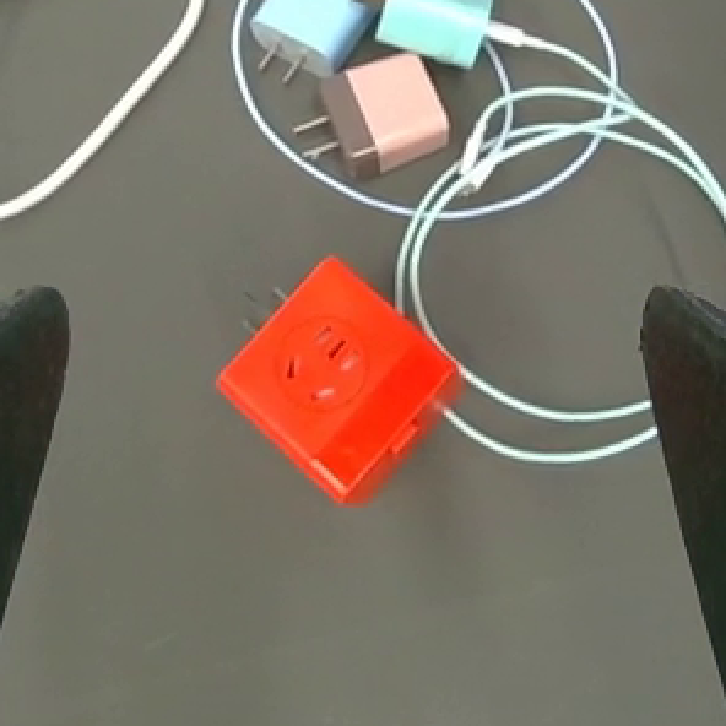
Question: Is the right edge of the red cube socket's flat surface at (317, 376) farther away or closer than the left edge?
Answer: closer

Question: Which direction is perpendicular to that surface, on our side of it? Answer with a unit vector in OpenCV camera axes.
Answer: x=-0.17, y=-0.19, z=-0.97

